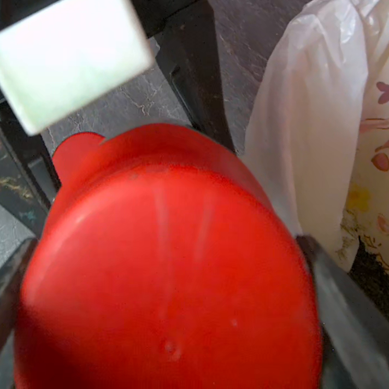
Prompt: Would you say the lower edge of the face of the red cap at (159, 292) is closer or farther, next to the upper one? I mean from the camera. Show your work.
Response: Normal (right, down, forward): [0.12, 0.33, -0.94]
Result: farther

